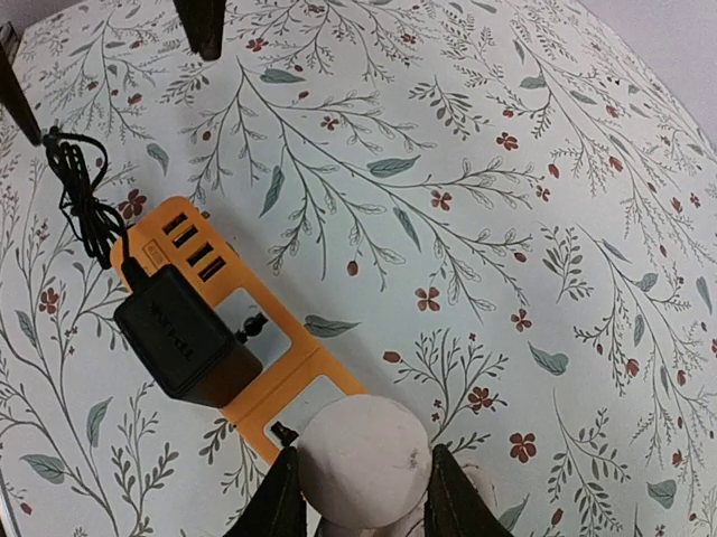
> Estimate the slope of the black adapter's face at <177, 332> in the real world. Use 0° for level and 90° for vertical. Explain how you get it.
Normal (right, down, forward): (0.12, -0.40, -0.91)
Up: (0.10, -0.38, -0.92)
Result: 2°
